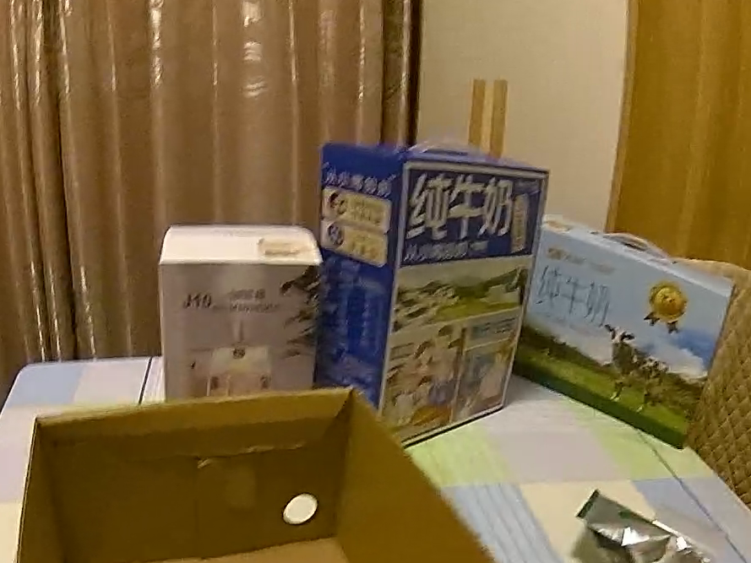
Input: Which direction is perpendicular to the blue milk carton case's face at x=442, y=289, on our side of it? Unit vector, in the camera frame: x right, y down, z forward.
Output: x=0.69, y=0.27, z=-0.67
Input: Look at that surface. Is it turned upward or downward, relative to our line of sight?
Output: down
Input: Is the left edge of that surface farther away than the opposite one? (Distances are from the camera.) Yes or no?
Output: no
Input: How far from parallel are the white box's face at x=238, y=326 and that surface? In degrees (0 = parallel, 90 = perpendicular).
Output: 31 degrees
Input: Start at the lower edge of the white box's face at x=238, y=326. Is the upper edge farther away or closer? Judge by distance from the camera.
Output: closer
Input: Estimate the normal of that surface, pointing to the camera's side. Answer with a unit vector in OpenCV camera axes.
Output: x=0.23, y=0.29, z=-0.93
